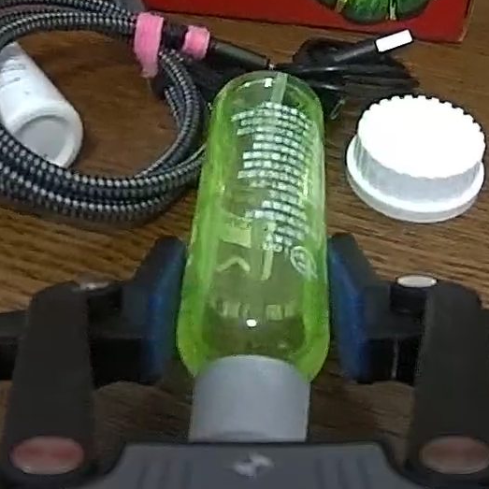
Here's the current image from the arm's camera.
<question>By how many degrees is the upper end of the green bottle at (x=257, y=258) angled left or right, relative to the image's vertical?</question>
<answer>5 degrees right</answer>
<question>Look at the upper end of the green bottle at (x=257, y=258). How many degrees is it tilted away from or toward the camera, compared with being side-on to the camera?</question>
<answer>44 degrees away</answer>
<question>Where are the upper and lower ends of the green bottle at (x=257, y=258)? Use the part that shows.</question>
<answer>(x=272, y=71) and (x=242, y=443)</answer>
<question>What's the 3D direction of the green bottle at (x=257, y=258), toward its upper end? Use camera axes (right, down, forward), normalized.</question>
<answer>[0.07, -0.75, 0.66]</answer>
